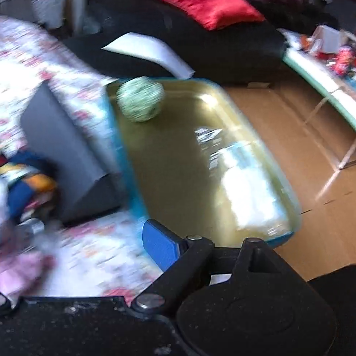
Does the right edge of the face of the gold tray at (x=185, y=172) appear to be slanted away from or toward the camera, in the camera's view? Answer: Away from the camera.
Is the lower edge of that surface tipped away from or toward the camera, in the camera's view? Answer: Toward the camera.
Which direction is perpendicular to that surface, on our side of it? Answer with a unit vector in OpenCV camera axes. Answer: [0.25, -0.65, -0.72]
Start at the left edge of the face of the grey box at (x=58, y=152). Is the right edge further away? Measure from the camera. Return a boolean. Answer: False
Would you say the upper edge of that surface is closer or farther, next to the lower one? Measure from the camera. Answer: Farther.
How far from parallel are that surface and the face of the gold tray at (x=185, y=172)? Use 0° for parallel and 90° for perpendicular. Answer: 52°.
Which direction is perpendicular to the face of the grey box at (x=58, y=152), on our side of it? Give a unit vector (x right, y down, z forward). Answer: [-0.44, -0.14, -0.88]
